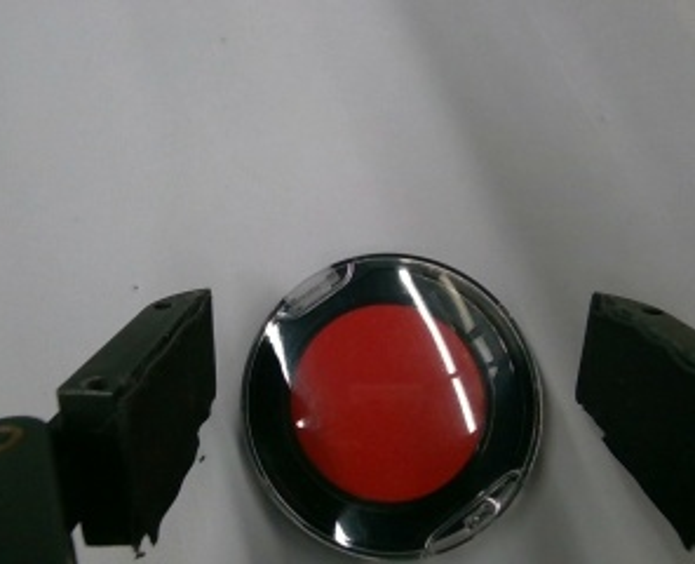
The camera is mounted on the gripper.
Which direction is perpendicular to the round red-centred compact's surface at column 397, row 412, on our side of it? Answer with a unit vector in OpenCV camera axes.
x=-0.04, y=-0.28, z=-0.96
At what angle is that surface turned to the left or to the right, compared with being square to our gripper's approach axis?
3° left
